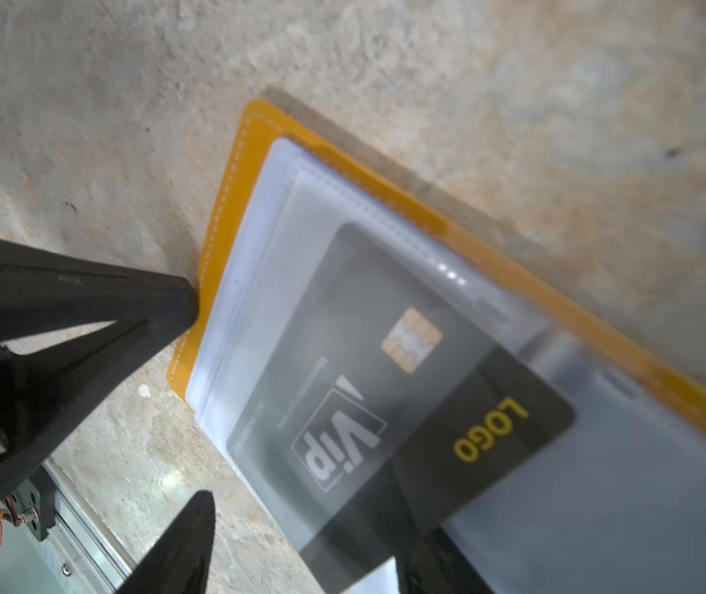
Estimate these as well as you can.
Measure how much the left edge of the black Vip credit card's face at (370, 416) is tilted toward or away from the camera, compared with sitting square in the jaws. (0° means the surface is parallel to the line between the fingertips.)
Away by 34°

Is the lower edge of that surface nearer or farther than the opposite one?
Farther

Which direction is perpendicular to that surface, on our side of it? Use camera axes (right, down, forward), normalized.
[-0.43, 0.18, -0.88]

